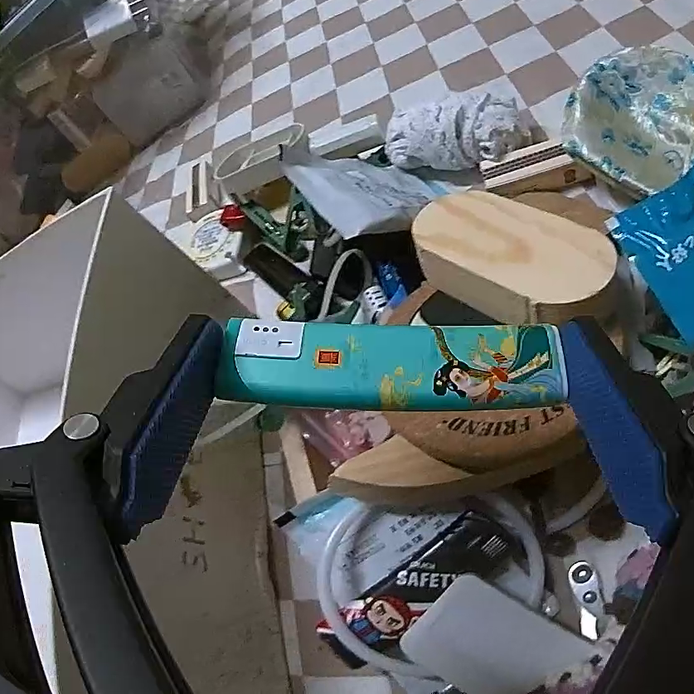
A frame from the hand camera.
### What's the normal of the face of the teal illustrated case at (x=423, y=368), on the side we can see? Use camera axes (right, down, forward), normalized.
[-0.07, -0.40, -0.91]

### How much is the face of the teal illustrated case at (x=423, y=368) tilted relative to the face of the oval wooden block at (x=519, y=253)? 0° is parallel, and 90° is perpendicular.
20°

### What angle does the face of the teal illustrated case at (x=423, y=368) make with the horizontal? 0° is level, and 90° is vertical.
23°

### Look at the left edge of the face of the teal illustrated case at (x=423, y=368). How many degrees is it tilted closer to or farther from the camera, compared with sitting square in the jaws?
0°

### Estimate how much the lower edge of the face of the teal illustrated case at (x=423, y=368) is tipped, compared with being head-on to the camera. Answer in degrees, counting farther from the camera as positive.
-21

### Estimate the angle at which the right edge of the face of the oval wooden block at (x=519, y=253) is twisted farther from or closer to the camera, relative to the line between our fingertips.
15° closer to the camera

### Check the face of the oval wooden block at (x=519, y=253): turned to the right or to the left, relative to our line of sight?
To the left

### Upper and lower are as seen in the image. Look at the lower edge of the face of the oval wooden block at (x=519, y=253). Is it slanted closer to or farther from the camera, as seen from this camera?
Closer to the camera

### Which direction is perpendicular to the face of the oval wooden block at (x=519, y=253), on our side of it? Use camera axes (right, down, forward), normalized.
[-0.31, -0.59, -0.74]

